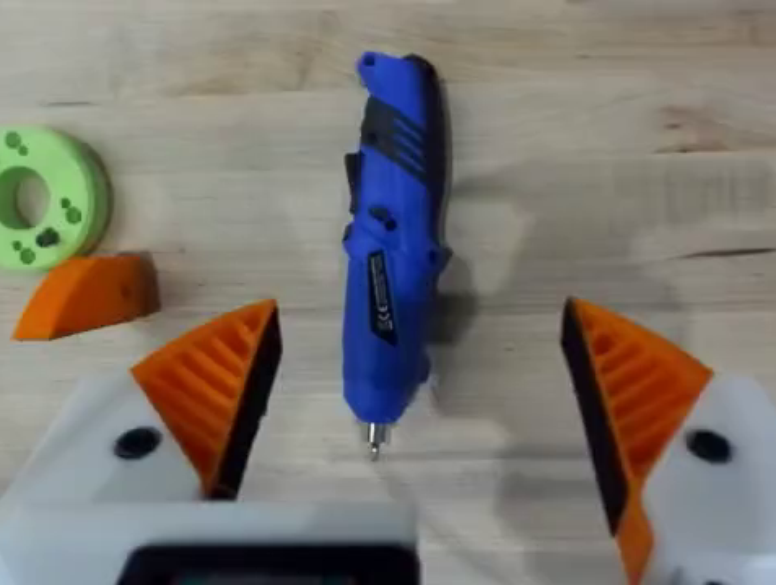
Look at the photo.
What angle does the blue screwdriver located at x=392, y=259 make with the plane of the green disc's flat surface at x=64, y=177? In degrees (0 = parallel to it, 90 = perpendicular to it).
3 degrees
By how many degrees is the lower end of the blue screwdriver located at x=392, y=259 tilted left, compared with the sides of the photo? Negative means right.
6
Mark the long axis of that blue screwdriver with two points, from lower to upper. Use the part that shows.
x=371, y=459 and x=413, y=55
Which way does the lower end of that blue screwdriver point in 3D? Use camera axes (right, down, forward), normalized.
(-0.10, 0.99, 0.03)
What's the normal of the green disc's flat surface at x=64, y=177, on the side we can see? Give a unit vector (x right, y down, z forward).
(-0.11, 0.08, -0.99)
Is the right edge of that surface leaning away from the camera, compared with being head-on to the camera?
no
